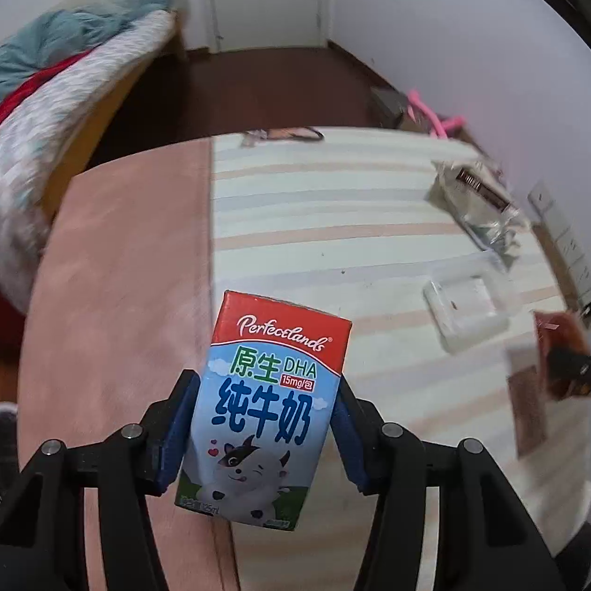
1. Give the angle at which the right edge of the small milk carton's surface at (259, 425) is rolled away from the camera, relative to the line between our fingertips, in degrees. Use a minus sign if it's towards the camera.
-1
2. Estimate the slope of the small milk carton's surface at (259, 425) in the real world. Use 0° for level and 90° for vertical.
12°.
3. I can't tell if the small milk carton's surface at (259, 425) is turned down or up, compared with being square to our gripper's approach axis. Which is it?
Up.
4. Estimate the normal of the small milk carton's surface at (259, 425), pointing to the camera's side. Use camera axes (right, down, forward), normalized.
(0.11, -0.24, -0.96)
